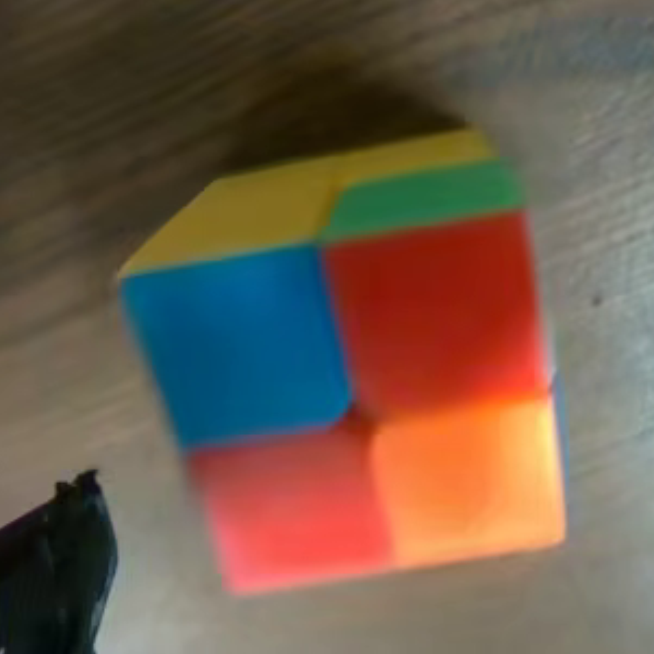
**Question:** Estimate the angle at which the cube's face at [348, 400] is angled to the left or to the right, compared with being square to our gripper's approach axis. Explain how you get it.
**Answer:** Normal (right, down, forward): [-0.11, 0.39, -0.91]
Fingers: [0.13, -0.49, 0.86]
Result: Right by 1°

